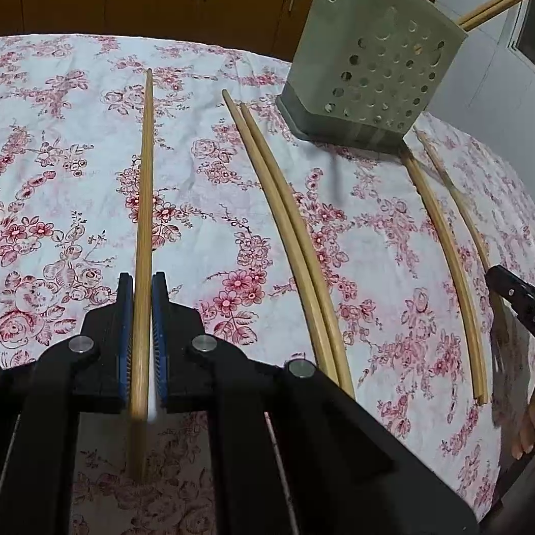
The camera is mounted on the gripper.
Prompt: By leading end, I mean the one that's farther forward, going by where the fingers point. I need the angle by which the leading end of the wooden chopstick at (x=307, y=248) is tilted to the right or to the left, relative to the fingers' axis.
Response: Left by 4°.

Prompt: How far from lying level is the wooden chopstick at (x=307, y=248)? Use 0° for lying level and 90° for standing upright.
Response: 1°.

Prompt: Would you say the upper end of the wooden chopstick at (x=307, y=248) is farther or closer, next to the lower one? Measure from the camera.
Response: Farther.

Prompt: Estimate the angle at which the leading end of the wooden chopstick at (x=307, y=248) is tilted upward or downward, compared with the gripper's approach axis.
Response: Up by 35°.

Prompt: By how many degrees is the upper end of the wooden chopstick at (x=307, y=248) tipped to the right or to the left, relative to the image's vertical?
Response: Left by 20°.

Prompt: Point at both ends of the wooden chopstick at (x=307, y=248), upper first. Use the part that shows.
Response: (x=241, y=103) and (x=349, y=399)

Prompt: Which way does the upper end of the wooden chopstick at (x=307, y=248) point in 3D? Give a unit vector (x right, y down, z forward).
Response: [-0.27, -0.88, 0.40]

